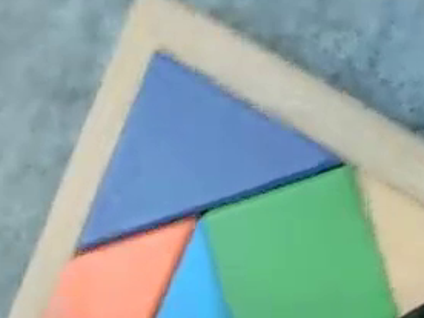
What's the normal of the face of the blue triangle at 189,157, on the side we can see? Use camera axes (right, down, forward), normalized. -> x=-0.63, y=-0.05, z=-0.77
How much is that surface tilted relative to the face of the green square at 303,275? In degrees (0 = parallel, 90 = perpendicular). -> 1°
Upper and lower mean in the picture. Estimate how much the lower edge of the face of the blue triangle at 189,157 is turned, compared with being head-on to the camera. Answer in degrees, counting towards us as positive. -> 4
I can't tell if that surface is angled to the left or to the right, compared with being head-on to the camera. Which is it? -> to the left
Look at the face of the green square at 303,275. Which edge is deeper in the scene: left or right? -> the left edge
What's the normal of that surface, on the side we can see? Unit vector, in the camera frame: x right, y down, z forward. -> x=-0.63, y=-0.03, z=-0.78
